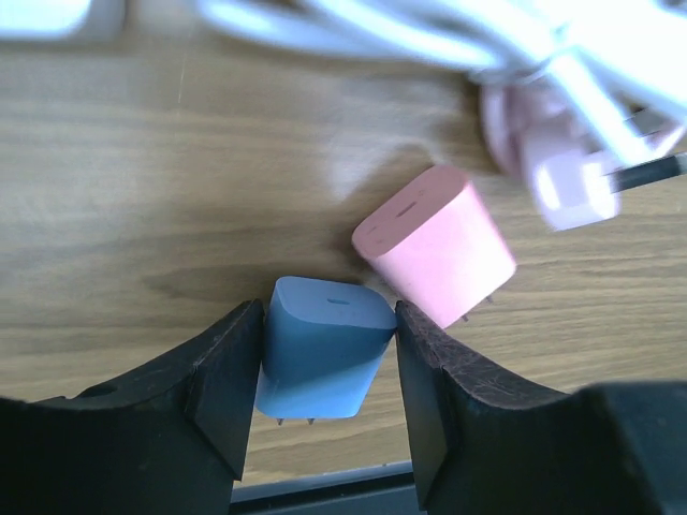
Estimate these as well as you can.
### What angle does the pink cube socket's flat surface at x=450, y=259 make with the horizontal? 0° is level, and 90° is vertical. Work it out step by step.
Normal (right, down, forward): [0.25, 0.37, -0.90]
Up: [0.26, 0.41, -0.87]
Result: 3°

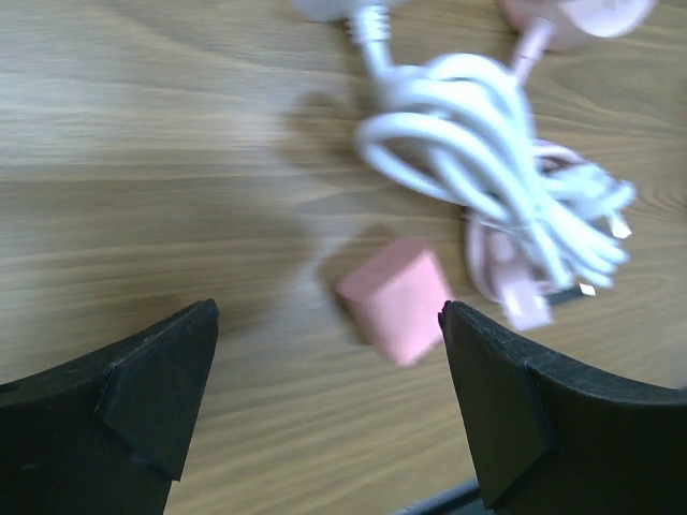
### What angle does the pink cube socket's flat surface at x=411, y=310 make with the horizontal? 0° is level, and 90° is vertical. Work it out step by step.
Normal (right, down, forward): [0.43, 0.21, -0.88]
Up: [0.47, 0.20, -0.86]
Result: 2°

